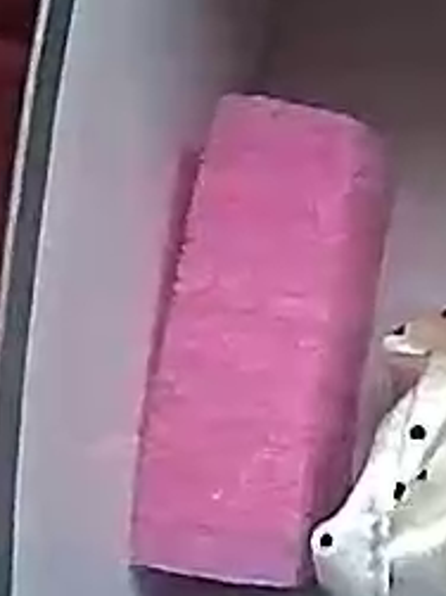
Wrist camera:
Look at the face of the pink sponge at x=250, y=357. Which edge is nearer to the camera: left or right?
The right edge.

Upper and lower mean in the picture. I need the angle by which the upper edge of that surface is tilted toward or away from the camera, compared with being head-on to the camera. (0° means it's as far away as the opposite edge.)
4° away from the camera.

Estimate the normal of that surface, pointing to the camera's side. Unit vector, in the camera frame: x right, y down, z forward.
[-0.22, -0.11, -0.97]

